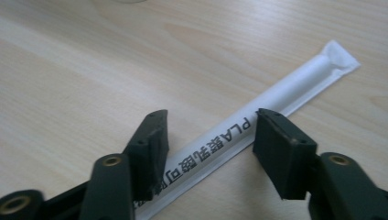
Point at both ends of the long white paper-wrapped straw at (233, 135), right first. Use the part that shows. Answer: (342, 48) and (133, 213)
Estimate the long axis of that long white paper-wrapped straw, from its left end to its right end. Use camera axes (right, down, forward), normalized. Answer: [0.79, -0.56, 0.23]
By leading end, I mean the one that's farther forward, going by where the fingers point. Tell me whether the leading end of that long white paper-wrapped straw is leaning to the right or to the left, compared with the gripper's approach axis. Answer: right
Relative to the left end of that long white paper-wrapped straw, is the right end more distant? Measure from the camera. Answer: yes
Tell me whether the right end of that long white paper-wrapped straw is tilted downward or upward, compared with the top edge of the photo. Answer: up
